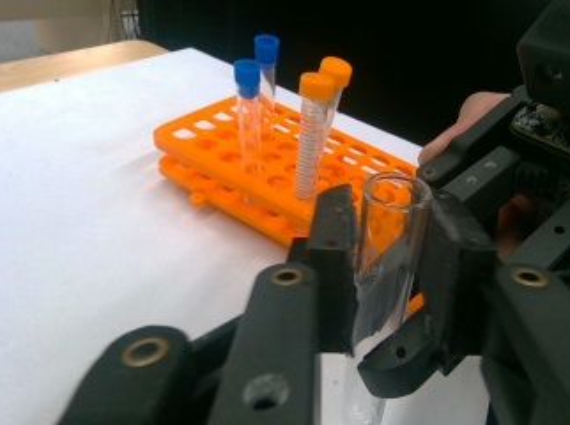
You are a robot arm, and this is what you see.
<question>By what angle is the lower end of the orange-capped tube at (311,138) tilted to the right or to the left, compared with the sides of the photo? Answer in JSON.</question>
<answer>{"direction": "left", "degrees": 7}</answer>
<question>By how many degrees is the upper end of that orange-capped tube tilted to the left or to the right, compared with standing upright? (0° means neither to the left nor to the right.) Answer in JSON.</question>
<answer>{"direction": "left", "degrees": 4}</answer>
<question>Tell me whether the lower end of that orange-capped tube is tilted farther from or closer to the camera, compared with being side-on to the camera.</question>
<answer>Farther.</answer>
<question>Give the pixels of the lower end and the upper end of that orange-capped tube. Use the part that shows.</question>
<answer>(303,199) and (319,73)</answer>
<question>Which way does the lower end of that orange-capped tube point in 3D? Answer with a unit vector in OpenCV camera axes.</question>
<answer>x=-0.07, y=0.82, z=0.57</answer>
